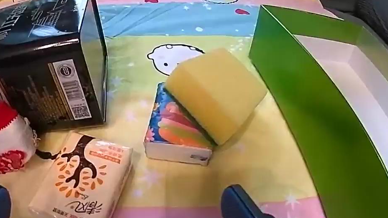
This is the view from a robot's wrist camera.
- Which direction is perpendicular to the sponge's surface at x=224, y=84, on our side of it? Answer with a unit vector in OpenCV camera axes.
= (0.53, -0.62, -0.59)
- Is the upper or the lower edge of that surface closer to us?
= The lower edge.
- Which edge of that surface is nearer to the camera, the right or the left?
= The left edge.
